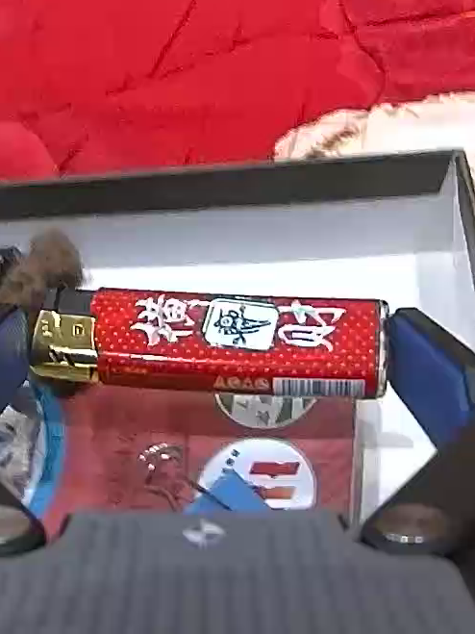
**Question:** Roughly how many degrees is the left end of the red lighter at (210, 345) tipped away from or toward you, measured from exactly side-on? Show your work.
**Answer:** Ends: left (33, 324); right (387, 358)
Axis, right to left (right, down, forward): [-1.00, -0.09, 0.02]
Result: away from me by 3 degrees

